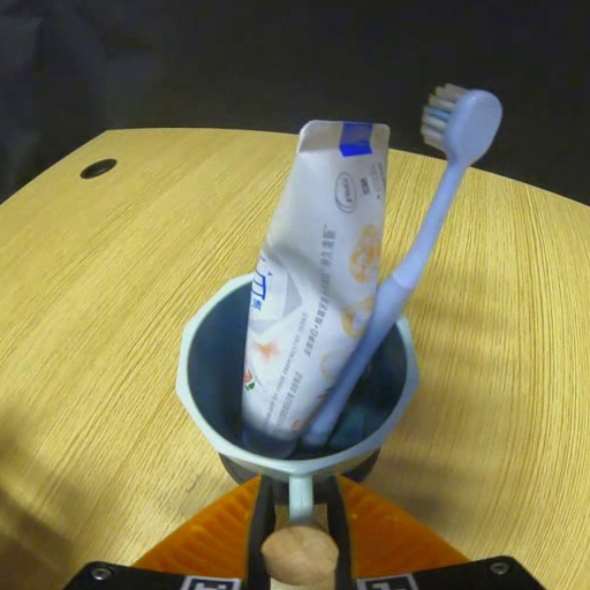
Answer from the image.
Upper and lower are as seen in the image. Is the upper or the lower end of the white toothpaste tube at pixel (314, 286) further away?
lower
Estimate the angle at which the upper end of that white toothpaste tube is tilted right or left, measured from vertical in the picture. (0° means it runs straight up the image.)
right by 15°
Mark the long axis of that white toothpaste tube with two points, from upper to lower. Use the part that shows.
(358, 119) and (267, 454)
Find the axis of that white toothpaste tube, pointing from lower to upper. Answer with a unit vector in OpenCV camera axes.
(0.20, -0.91, -0.35)
